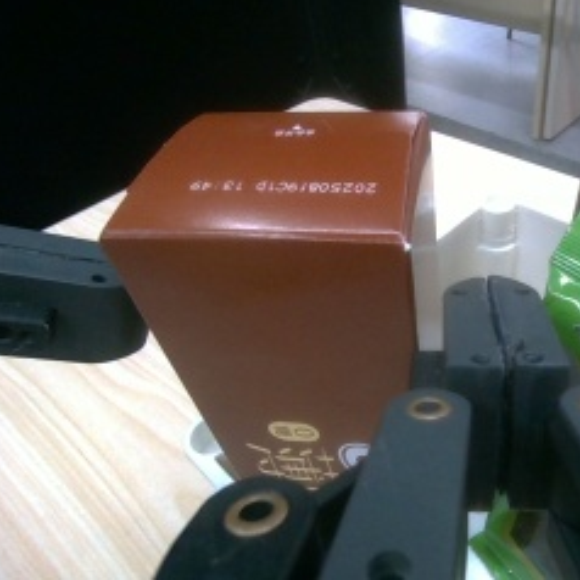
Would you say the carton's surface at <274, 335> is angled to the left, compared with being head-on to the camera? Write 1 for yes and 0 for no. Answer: 1
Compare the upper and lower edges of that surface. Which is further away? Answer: Lower.
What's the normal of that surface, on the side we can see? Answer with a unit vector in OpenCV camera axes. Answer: (-0.27, 0.67, -0.69)
